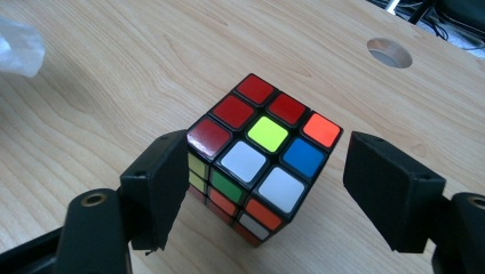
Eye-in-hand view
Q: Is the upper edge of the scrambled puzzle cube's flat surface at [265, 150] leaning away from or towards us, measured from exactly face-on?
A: Away from us.
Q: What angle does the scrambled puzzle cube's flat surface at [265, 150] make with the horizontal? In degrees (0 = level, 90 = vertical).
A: 4 degrees.
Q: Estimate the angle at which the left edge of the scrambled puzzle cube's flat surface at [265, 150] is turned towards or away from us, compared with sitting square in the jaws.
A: Towards us by 5 degrees.
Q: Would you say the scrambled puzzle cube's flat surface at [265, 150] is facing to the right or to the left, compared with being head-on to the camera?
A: To the right.
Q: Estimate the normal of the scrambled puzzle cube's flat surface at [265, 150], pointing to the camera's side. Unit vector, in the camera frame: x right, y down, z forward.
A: x=0.09, y=-0.52, z=-0.85
